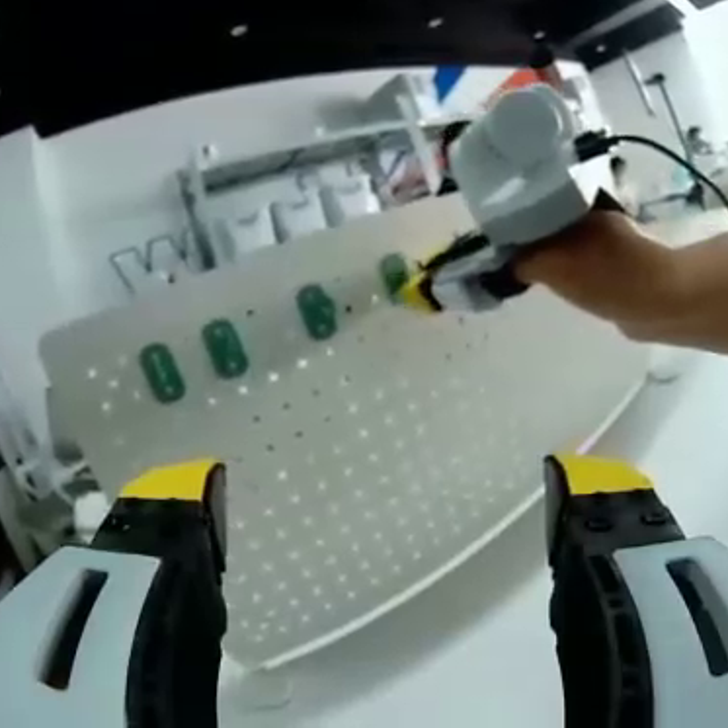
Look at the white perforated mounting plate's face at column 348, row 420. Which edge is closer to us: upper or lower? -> upper
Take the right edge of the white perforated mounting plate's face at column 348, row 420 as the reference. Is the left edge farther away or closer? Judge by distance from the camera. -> closer
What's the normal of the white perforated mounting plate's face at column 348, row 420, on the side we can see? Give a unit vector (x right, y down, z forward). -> x=0.43, y=0.11, z=-0.90
